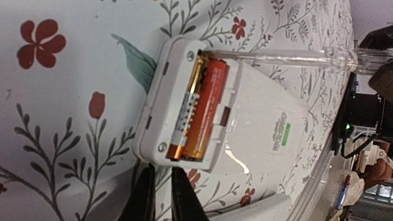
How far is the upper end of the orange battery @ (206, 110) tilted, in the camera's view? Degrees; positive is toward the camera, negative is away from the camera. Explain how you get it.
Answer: Ends: upper (220, 60); lower (191, 159)
Axis, lower to upper (right, down, forward): x=0.28, y=-0.96, z=0.01
Result: -1
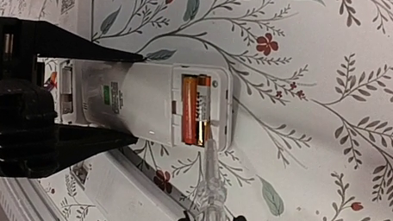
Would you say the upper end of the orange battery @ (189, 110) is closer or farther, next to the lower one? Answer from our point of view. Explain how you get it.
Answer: Ends: upper (190, 76); lower (189, 144)
Axis, lower to upper (right, down, forward): x=0.02, y=-0.98, z=-0.18
Result: Closer
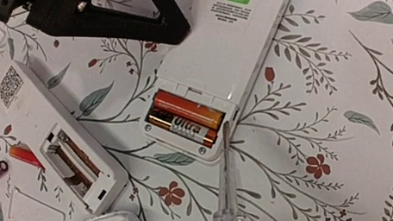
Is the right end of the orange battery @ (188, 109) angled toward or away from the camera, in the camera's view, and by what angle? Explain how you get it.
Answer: Ends: right (221, 123); left (155, 96)
Axis, left to right (right, down, forward): x=0.88, y=0.35, z=-0.34
Result: 21 degrees toward the camera
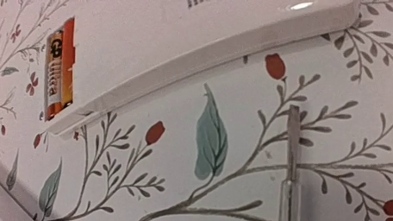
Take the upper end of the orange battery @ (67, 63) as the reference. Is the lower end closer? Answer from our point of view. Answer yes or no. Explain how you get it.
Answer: Ends: lower (67, 107); upper (70, 18)
Axis, upper to lower (right, down, forward): x=0.16, y=0.94, z=-0.31
Result: Yes
